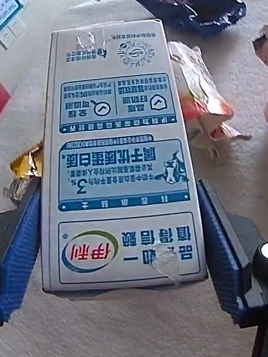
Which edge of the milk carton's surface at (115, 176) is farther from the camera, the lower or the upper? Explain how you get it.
Normal (right, down, forward): x=-0.03, y=-0.33, z=-0.94
Result: Upper

